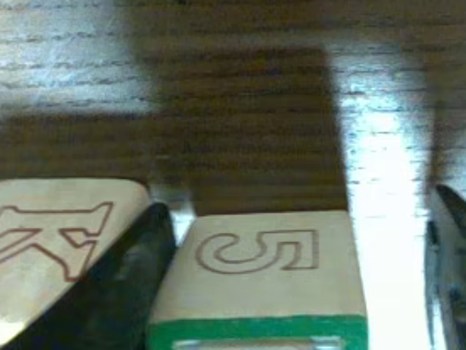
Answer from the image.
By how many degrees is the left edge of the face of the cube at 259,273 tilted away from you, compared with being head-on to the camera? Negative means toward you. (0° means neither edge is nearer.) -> 2
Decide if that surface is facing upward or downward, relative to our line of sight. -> up
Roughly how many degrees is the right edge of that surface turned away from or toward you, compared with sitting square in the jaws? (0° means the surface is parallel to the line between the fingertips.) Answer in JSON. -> {"direction": "toward", "degrees": 1}
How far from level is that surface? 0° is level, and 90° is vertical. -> 78°
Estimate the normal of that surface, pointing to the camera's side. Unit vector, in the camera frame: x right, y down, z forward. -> (-0.04, -0.89, -0.45)
